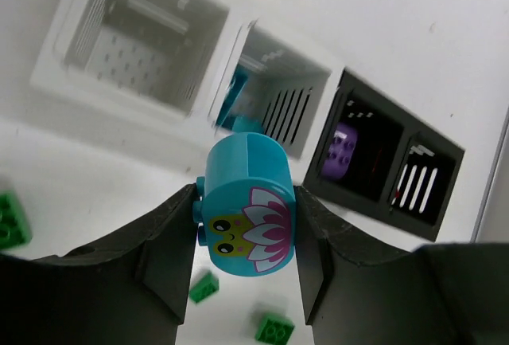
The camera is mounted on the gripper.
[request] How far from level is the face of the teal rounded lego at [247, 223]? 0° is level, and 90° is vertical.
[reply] 31 degrees
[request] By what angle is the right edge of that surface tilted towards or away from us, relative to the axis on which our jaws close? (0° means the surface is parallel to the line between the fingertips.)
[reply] away from us by 1 degree
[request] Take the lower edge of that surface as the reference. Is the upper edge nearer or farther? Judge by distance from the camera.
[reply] nearer
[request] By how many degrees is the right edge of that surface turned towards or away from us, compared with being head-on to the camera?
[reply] 0 degrees
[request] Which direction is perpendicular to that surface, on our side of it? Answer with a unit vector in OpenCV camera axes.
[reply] [0.02, 0.50, -0.87]
